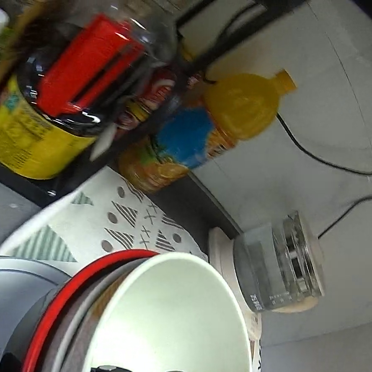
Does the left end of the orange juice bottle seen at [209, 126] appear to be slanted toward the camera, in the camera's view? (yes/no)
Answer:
no
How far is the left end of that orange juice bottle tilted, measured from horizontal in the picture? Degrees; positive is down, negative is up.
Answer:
35
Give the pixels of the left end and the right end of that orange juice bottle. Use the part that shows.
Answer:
[128, 183] and [288, 74]
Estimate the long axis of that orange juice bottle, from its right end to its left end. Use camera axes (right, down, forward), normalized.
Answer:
(-0.80, 0.50, 0.32)
